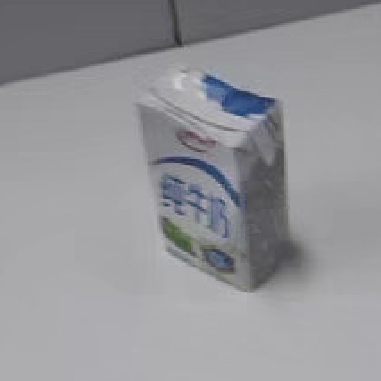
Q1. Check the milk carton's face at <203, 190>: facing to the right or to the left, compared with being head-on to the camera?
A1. left

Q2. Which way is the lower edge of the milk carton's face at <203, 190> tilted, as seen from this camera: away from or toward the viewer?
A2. away

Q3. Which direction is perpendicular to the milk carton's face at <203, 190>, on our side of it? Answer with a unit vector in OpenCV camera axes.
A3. (-0.63, 0.51, -0.58)

